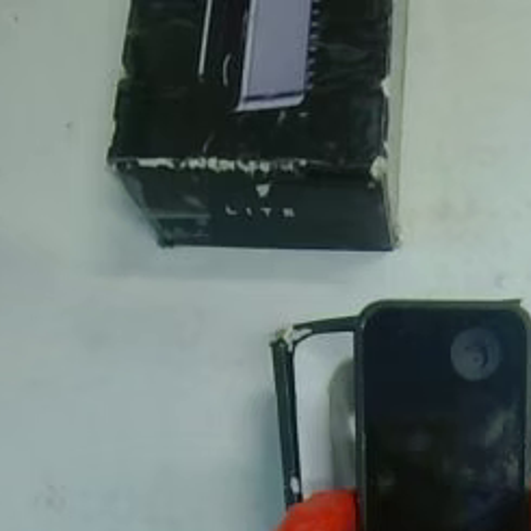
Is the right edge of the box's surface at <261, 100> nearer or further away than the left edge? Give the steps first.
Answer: Normal (right, down, forward): (-0.25, -0.51, -0.82)
Result: nearer
